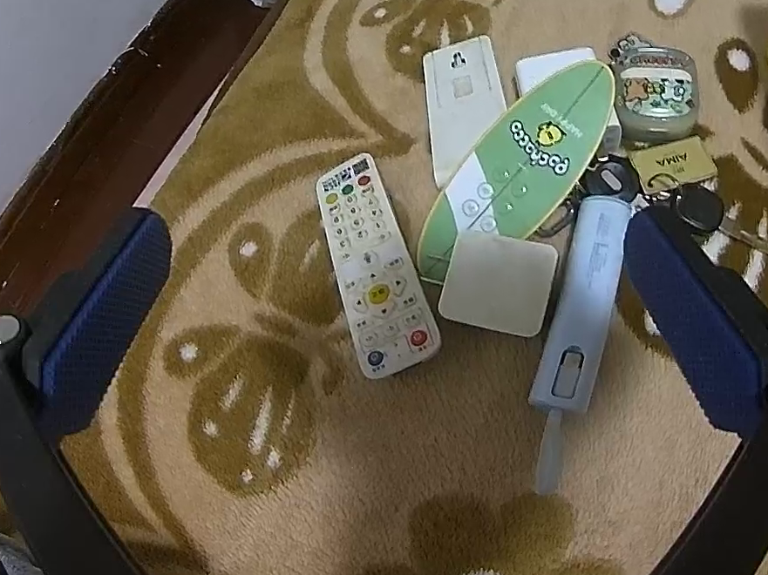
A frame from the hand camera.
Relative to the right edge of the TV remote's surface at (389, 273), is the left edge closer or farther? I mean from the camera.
Farther
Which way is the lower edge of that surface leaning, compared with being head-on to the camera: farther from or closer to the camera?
Closer
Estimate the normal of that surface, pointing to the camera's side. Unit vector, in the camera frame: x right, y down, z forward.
(-0.47, -0.41, -0.79)
